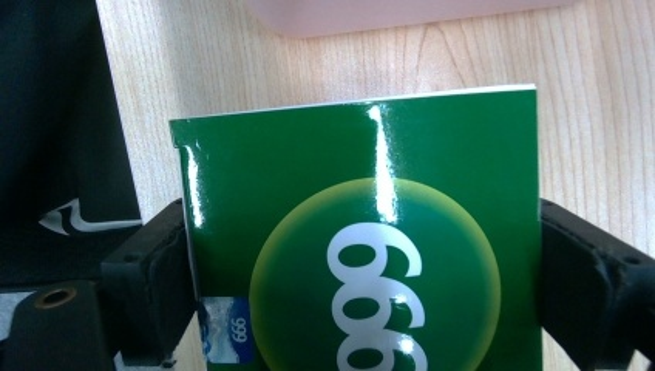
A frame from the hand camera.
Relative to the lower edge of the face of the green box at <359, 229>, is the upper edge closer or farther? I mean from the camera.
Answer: Closer.
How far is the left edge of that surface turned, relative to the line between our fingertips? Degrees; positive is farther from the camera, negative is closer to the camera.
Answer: 3
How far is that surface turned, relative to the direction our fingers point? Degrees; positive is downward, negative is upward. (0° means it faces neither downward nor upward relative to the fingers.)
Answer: -10
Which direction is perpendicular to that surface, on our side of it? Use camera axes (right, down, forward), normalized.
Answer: x=-0.04, y=0.13, z=-0.99
